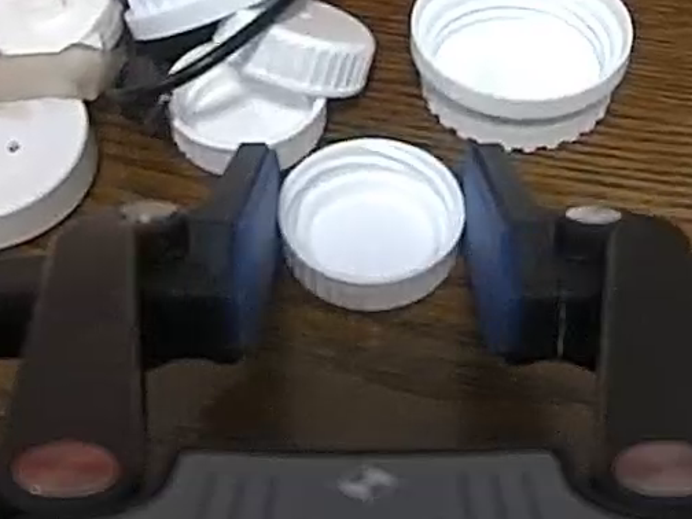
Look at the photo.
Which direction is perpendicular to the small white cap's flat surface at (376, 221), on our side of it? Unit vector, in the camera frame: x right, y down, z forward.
[-0.05, -0.51, -0.86]

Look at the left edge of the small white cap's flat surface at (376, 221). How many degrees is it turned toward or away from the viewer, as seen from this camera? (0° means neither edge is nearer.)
Away from the viewer by 2 degrees

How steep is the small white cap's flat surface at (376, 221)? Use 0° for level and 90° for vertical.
6 degrees

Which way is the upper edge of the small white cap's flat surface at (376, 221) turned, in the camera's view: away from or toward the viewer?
Away from the viewer

